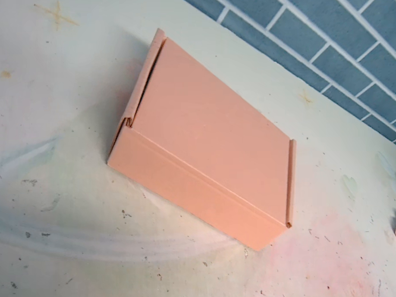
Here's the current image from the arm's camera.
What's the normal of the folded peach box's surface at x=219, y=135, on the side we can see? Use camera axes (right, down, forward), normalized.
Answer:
x=0.51, y=-0.54, z=-0.67
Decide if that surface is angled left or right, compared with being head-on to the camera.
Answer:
Right.
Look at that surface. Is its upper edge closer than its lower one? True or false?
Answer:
False.
